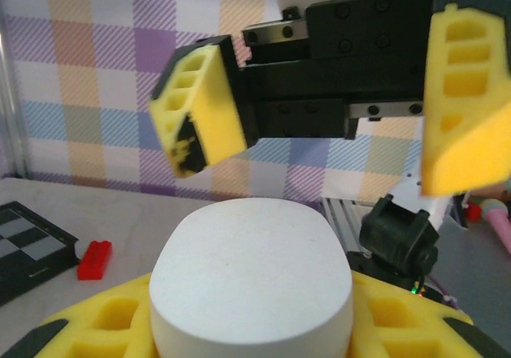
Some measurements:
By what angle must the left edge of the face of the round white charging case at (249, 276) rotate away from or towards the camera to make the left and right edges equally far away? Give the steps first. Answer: Normal (right, down, forward): [-0.01, -0.92, -0.39]
Result: turn it 2 degrees towards the camera
